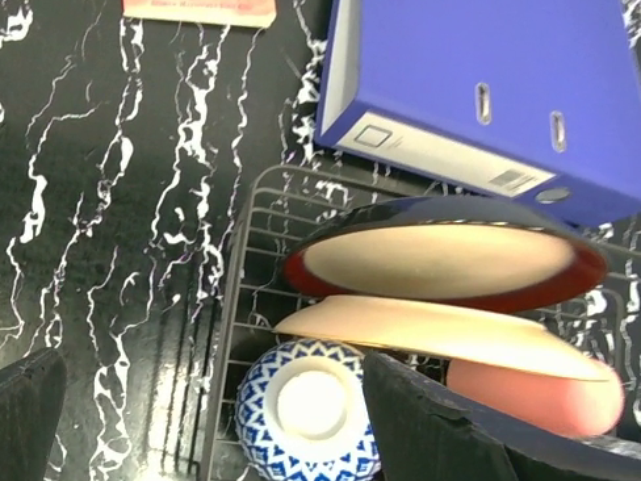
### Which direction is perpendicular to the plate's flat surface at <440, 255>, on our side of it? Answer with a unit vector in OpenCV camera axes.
(-0.03, 0.92, -0.40)

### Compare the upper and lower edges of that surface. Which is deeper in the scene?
lower

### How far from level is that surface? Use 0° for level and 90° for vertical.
80 degrees

